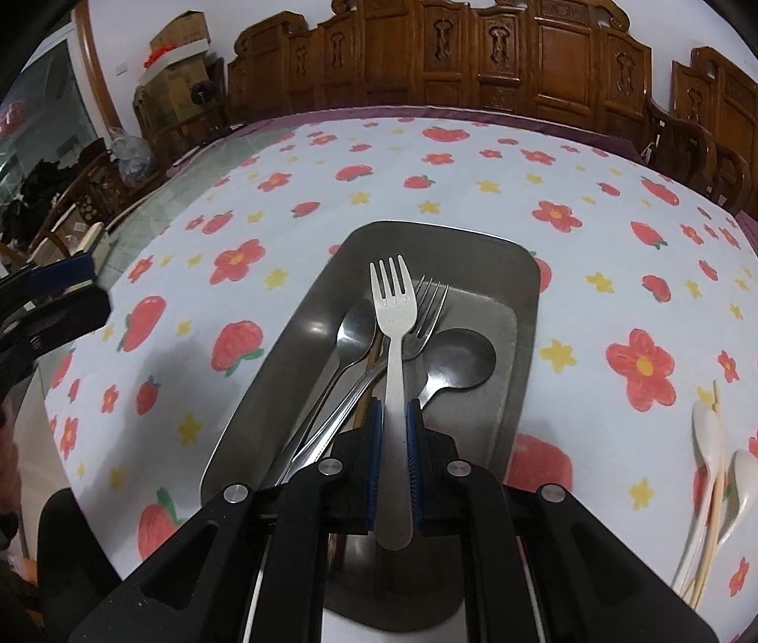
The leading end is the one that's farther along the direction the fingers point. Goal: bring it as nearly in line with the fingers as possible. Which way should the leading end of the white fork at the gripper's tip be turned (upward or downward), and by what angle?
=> turn it 28° down
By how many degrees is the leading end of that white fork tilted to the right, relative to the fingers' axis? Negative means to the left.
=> 0
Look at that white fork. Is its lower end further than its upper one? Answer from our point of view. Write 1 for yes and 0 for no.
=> 0
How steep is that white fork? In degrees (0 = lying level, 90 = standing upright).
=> 12°
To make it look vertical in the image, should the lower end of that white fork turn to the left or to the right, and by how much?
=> 0°
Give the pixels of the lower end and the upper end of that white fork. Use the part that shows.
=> (394, 550) and (395, 255)
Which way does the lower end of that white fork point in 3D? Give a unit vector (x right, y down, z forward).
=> x=-0.04, y=0.65, z=-0.76
